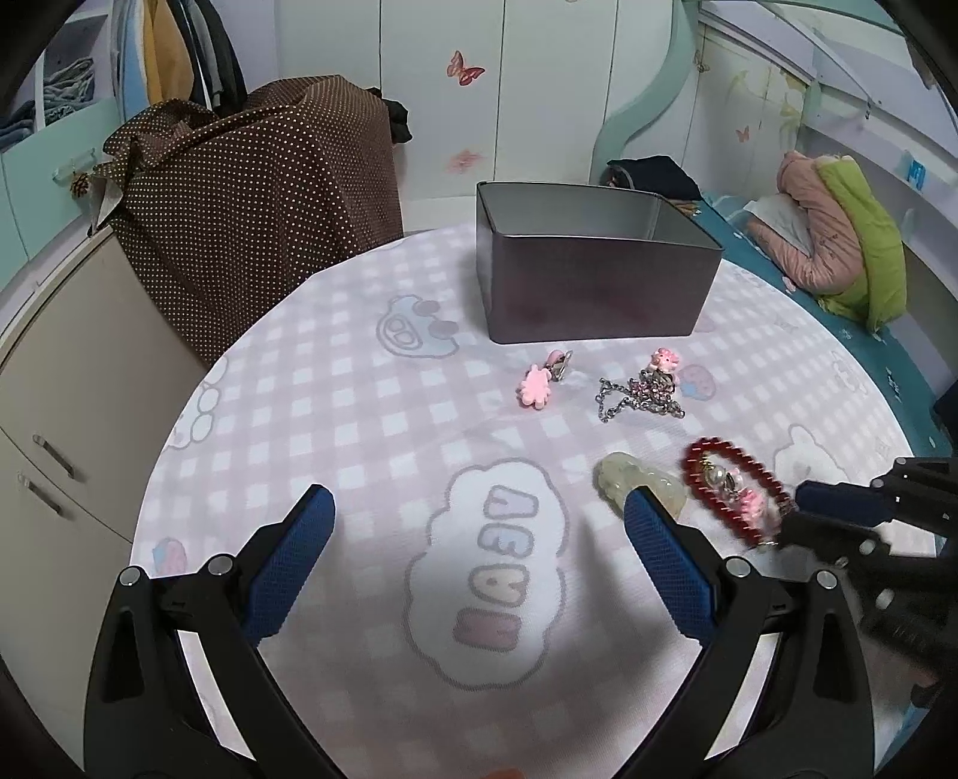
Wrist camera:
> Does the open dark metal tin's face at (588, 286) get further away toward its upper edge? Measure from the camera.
no
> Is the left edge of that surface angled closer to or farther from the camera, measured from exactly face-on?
closer
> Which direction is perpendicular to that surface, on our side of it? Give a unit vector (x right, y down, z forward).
[0.10, 0.75, -0.65]
